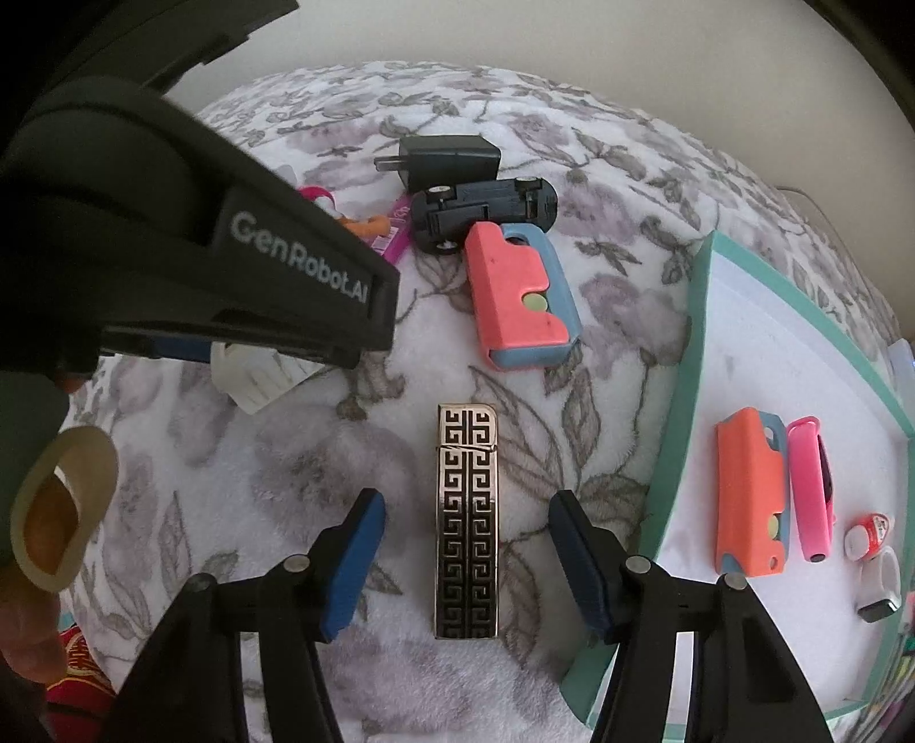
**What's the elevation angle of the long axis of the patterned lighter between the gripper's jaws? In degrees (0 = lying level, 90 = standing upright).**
1 deg

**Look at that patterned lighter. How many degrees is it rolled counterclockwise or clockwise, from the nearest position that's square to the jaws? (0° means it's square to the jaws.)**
0 deg

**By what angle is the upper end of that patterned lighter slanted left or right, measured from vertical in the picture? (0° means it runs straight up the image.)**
0 deg

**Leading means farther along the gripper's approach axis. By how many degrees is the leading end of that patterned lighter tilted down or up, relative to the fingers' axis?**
54 deg up

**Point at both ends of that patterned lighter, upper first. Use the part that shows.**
[468, 403] and [469, 639]

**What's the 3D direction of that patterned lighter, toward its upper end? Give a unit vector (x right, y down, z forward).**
x=0.00, y=-0.90, z=0.45

